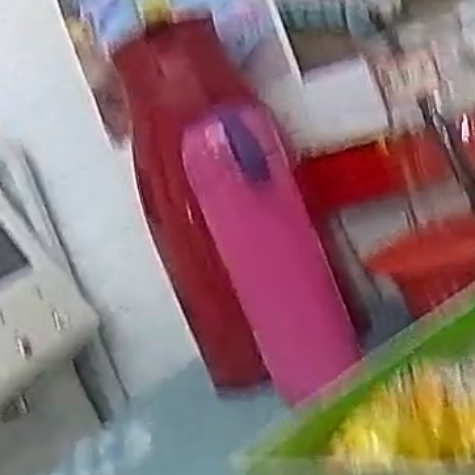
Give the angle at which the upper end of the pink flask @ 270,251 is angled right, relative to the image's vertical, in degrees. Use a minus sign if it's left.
-21
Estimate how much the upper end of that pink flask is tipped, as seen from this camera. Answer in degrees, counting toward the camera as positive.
8
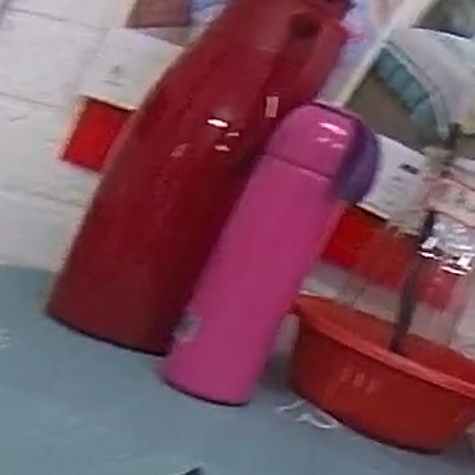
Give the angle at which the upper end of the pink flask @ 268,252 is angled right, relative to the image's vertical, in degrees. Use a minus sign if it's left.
26
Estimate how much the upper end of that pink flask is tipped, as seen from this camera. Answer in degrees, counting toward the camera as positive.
7
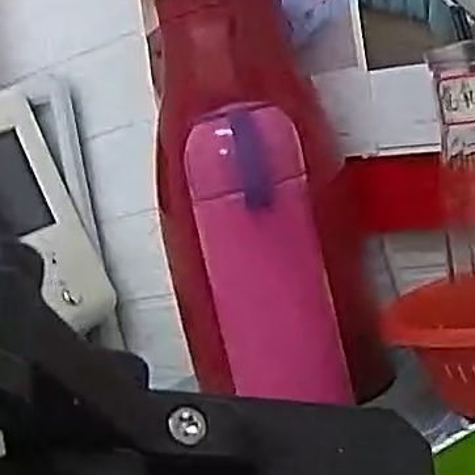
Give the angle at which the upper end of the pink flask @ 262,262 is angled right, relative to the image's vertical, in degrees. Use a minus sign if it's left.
-14
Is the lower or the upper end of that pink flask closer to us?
upper
